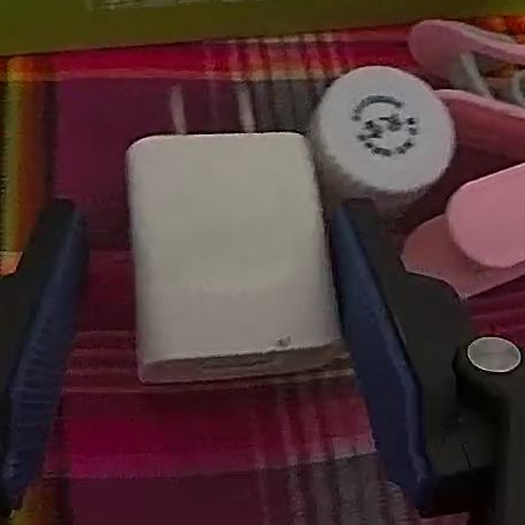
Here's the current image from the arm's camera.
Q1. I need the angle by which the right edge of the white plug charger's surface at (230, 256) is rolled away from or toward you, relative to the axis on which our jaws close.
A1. 5° away from me

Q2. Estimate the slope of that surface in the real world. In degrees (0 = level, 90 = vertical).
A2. 1°

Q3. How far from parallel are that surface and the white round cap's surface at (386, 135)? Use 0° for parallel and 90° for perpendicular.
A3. 1°

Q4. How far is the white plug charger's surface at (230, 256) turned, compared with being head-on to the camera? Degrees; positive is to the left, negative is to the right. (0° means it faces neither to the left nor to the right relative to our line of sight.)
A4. -8

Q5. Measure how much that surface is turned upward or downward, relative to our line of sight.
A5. 18° upward

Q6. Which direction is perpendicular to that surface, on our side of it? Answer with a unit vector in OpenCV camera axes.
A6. [0.18, -0.30, -0.94]

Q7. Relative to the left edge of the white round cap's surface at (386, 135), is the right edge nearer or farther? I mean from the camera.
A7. Farther

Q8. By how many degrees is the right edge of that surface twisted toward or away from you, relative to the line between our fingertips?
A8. 6° away from me

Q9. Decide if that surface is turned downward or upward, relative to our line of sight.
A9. Upward

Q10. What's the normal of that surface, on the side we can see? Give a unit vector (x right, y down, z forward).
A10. [0.19, -0.30, -0.93]

